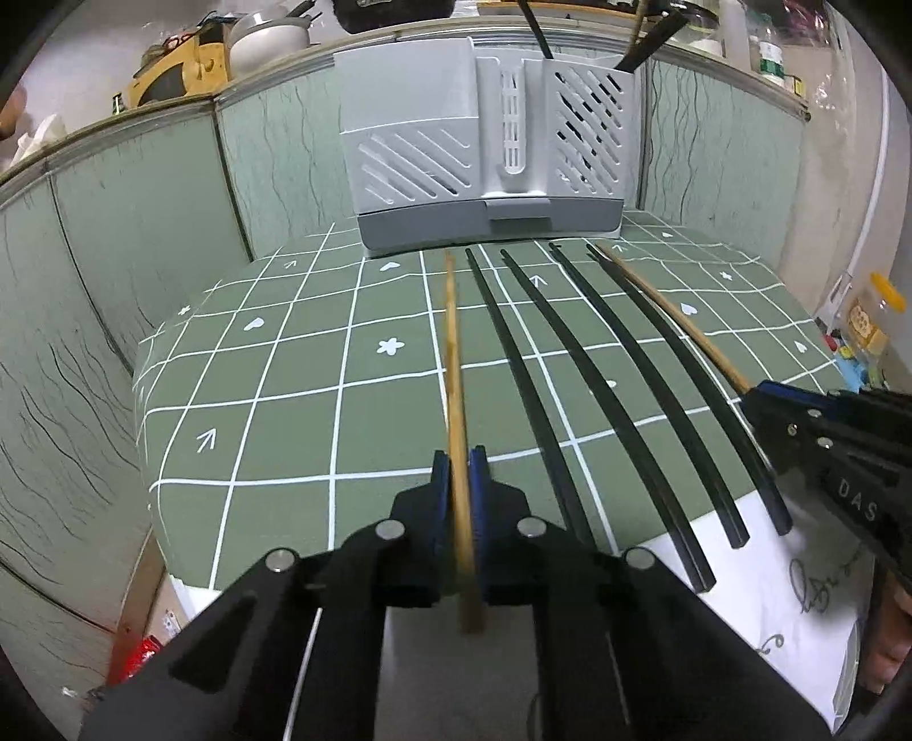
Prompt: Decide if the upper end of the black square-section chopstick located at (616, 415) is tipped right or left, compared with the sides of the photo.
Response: left

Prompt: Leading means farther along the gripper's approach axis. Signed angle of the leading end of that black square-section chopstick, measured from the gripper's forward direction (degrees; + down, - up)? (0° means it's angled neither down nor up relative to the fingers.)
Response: -28

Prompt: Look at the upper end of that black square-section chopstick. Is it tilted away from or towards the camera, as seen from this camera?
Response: away

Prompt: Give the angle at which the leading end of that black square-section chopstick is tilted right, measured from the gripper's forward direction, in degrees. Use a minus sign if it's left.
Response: -13

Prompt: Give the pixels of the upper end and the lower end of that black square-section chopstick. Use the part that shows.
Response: (501, 250) and (707, 591)

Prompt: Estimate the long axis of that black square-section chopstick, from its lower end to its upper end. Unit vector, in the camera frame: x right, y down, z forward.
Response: [-0.20, -0.66, 0.72]

